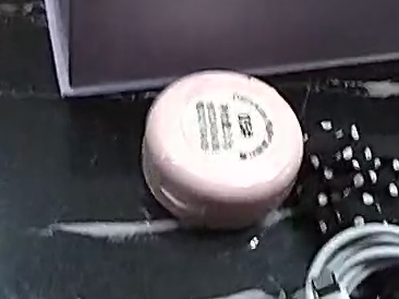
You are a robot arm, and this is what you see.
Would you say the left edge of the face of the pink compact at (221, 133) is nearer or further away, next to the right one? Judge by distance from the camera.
Nearer
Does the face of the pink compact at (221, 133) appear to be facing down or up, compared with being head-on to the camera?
Up
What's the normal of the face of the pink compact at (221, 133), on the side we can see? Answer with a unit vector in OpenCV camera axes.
x=0.14, y=-0.56, z=-0.82
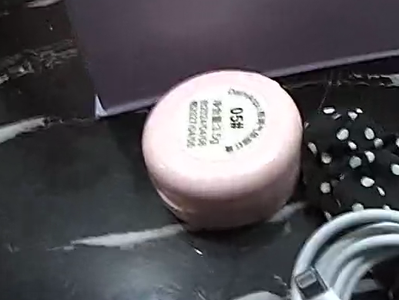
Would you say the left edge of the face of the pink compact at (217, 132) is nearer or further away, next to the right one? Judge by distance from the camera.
Further away
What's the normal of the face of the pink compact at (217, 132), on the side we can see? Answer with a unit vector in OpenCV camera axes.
x=-0.17, y=-0.61, z=-0.77
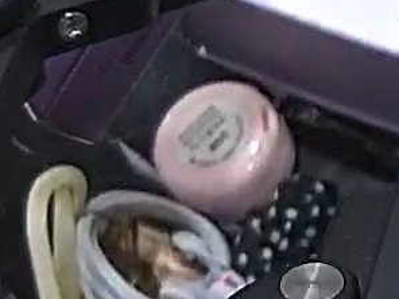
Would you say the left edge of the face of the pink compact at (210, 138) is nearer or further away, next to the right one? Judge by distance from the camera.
Further away
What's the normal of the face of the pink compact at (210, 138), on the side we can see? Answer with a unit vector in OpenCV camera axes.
x=-0.43, y=-0.50, z=-0.75
